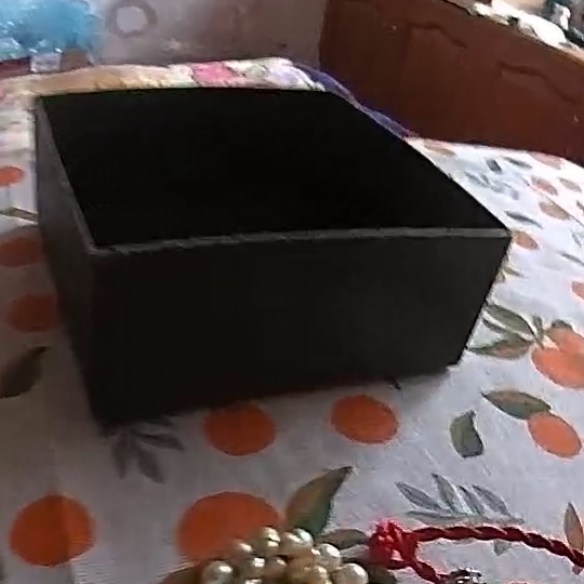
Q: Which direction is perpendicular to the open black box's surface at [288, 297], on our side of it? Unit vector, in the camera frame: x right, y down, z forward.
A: (0.40, 0.57, -0.71)
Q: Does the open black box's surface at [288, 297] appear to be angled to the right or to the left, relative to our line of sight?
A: right
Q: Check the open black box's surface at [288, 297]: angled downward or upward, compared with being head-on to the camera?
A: down
